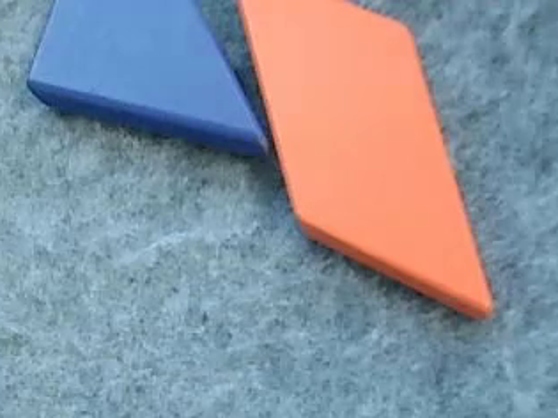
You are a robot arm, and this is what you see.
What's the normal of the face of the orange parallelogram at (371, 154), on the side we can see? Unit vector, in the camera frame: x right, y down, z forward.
(-0.14, -0.32, -0.94)

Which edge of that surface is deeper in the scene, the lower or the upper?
The upper edge.

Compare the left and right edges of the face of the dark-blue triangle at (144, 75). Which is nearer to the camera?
The right edge.

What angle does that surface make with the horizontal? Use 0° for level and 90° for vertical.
2°.

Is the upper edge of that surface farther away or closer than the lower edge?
Farther away.

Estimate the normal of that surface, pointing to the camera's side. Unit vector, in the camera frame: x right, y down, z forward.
(-0.17, -0.30, -0.94)

